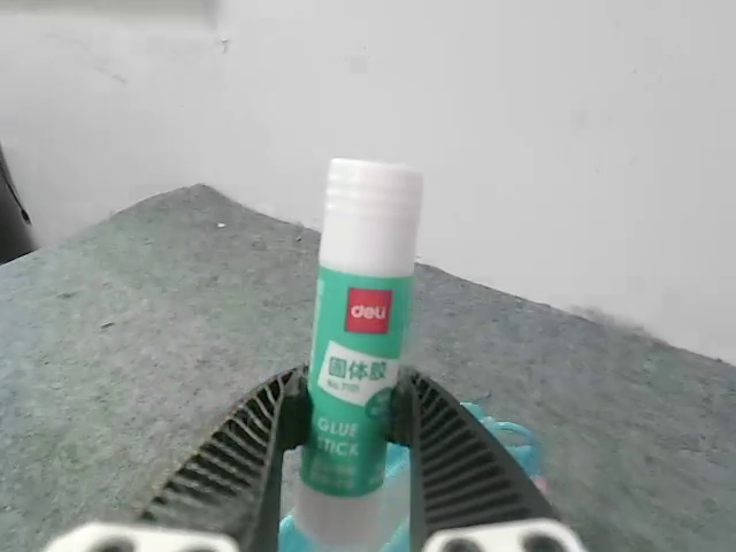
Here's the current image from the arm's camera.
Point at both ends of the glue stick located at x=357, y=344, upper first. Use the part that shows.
x=376, y=162 and x=336, y=546
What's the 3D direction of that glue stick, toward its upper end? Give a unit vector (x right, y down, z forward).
x=0.10, y=-0.98, z=-0.17
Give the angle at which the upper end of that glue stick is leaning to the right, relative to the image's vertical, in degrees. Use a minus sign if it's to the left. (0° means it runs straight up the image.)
6
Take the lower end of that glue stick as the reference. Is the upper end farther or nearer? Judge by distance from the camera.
nearer
